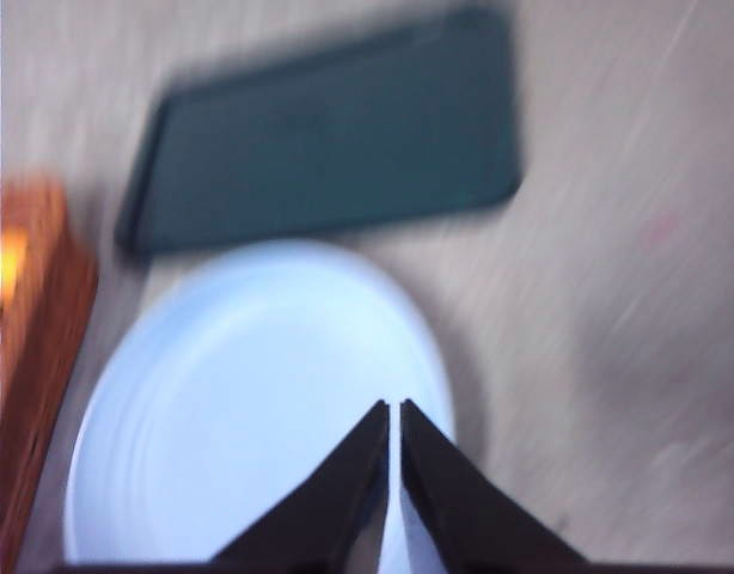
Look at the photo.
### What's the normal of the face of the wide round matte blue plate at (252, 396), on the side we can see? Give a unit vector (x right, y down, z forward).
(-0.42, -0.35, -0.84)

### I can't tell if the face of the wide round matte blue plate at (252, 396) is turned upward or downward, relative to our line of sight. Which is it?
up

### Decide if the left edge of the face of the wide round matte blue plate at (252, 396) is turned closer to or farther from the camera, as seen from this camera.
farther

